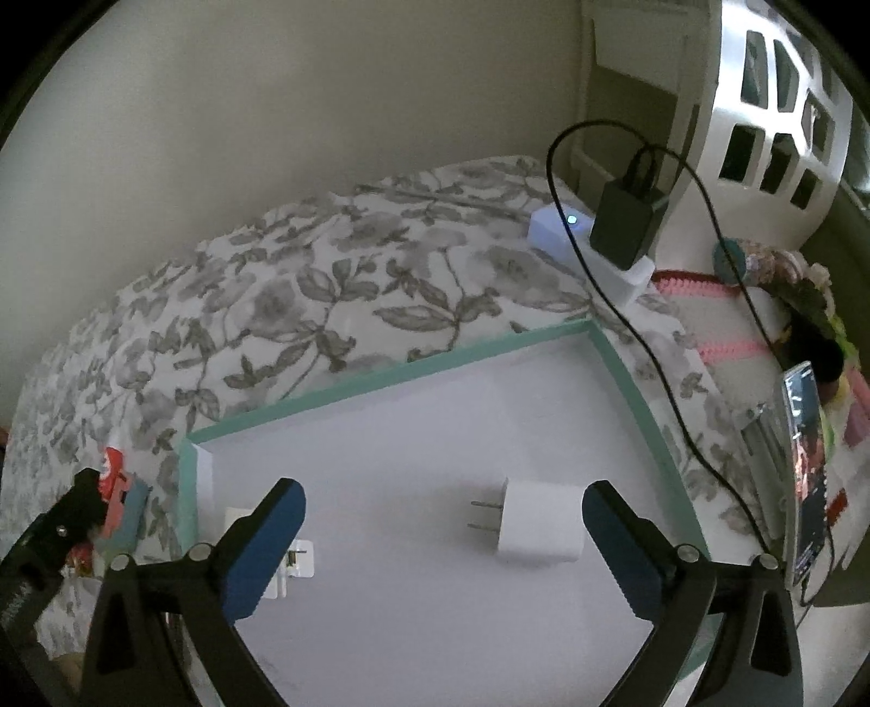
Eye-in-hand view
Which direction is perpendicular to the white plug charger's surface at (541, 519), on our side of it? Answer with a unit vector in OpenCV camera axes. x=-0.11, y=-0.57, z=-0.82
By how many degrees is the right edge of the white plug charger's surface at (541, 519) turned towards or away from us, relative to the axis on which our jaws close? Towards us by 6°
